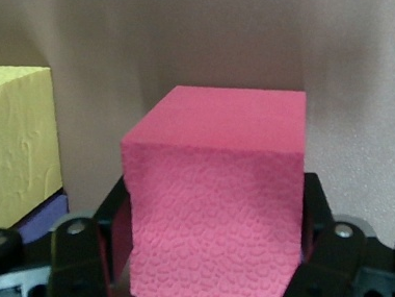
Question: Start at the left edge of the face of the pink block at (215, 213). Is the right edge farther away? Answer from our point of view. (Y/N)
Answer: N

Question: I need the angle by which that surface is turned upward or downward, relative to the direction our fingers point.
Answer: downward by 5 degrees

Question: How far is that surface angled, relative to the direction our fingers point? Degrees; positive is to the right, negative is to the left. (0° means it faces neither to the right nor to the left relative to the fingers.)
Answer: -7

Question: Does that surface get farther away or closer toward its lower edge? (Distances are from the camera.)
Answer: farther away

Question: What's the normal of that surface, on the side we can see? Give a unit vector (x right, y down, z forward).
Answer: [-0.24, 0.40, -0.88]

